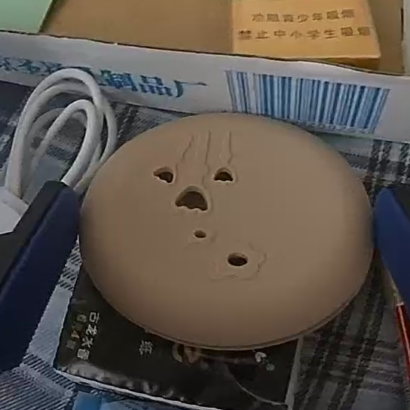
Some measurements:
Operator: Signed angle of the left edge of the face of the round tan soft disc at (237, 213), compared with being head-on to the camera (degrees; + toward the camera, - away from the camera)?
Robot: -1
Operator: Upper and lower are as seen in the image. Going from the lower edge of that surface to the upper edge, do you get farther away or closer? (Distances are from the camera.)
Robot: Farther away.
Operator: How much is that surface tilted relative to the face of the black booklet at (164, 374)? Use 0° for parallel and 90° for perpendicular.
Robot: 14°.
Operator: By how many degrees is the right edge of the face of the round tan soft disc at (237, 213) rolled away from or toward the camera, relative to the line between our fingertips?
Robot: Toward by 3°.
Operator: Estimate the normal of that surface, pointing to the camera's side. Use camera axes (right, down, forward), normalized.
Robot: x=-0.07, y=-0.57, z=-0.82
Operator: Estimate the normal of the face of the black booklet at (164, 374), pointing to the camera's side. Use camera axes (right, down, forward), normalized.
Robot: x=-0.13, y=-0.36, z=-0.93
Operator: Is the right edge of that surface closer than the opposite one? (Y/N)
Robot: Y
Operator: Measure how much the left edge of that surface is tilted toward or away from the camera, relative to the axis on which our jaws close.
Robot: Away by 6°.
